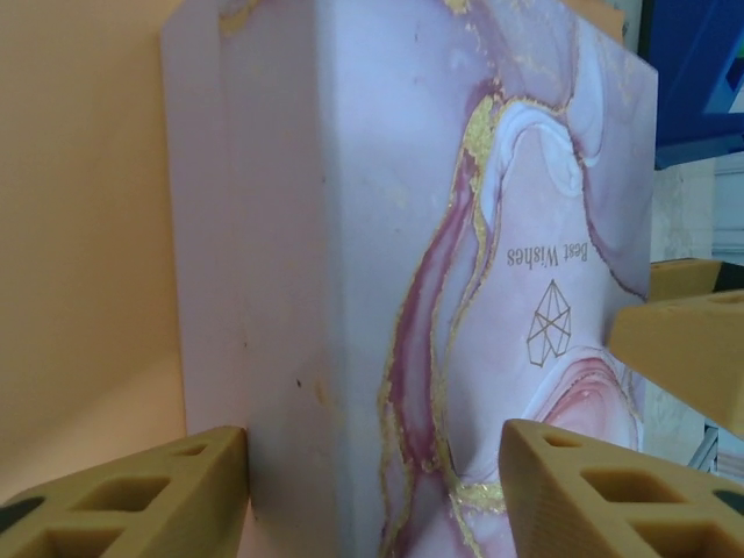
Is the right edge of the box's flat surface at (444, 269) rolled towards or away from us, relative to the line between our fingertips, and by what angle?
Away by 42 deg
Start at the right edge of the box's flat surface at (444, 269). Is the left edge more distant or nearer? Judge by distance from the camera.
Nearer
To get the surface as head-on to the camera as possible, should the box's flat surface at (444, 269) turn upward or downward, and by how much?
Turn it up by 4 deg
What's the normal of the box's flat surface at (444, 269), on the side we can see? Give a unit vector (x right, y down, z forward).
x=0.68, y=0.06, z=-0.73
